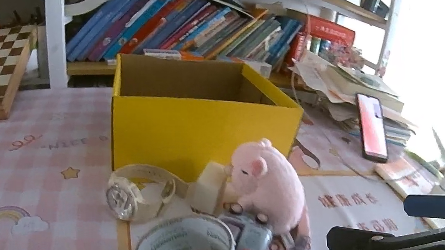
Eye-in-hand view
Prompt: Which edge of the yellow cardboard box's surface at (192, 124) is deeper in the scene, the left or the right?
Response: right

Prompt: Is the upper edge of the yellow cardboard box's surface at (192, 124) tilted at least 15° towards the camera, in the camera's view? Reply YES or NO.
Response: YES

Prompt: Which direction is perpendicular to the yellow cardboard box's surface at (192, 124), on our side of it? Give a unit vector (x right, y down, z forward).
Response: [0.28, 0.47, -0.84]

